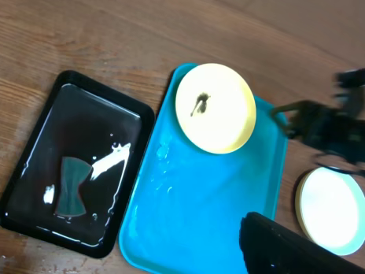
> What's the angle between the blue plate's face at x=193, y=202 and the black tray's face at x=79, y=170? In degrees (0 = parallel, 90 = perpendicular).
0 degrees.
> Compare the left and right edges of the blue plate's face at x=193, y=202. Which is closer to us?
Left.
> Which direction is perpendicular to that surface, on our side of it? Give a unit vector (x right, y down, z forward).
(0.49, -0.19, -0.85)
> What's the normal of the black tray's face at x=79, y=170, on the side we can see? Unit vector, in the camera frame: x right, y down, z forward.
(0.50, -0.18, -0.85)
